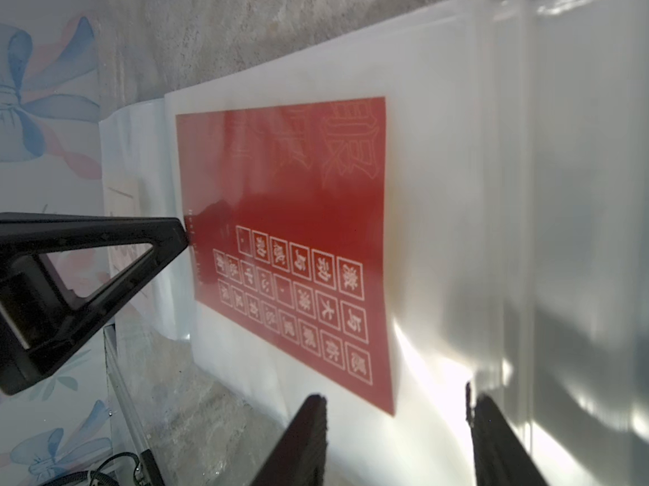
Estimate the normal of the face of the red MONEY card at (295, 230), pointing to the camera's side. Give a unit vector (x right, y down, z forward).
[-0.76, 0.18, -0.62]
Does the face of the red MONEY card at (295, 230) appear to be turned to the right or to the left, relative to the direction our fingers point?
left
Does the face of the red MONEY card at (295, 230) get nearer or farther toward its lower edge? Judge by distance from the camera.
farther
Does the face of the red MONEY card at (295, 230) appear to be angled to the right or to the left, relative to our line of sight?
left
